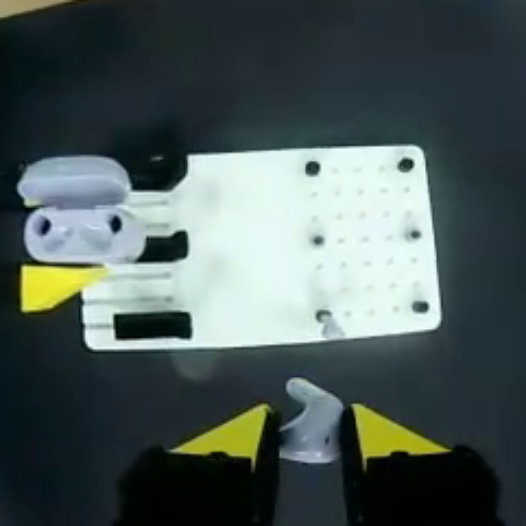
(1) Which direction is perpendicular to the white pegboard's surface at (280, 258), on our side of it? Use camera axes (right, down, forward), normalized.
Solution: [-0.02, -0.09, -1.00]
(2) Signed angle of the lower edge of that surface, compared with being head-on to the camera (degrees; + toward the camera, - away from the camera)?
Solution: 5
